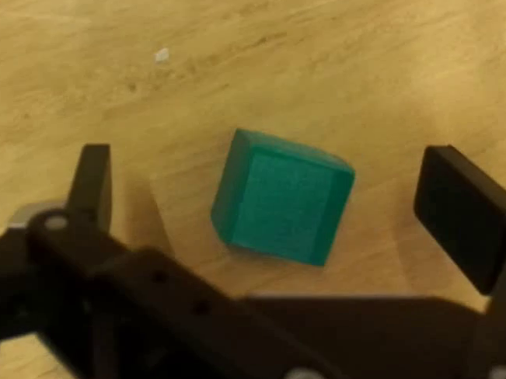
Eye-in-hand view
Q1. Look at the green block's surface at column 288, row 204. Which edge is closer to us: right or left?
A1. left

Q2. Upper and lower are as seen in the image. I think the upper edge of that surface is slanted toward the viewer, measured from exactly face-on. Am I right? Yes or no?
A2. yes

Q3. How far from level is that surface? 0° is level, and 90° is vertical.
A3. 4 degrees

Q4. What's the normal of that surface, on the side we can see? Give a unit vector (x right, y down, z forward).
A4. [0.18, 0.29, -0.94]

